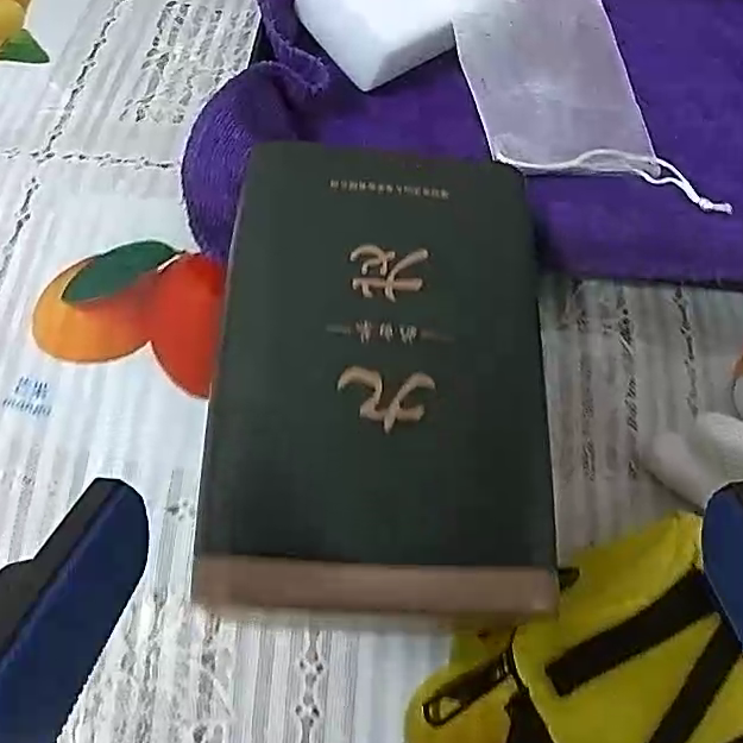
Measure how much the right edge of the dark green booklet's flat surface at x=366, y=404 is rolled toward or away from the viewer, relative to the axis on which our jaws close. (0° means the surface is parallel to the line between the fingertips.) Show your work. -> Normal (right, down, forward): (0.08, -0.39, -0.92)
Line between the fingertips: (1.00, 0.01, -0.06)
Result: 8° away
